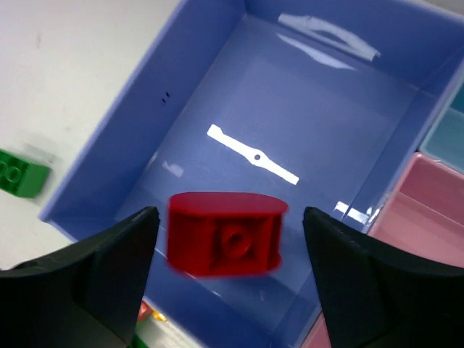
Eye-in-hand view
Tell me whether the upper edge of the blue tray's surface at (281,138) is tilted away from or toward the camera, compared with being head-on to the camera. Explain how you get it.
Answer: Normal (right, down, forward): [-0.16, -0.16, -0.97]
Result: away
